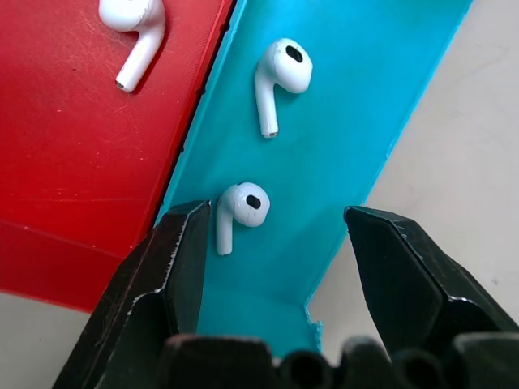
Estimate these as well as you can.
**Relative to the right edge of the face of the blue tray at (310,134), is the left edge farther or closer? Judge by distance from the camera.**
Closer.

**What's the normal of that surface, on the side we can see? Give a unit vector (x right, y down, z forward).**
x=0.15, y=0.28, z=-0.95

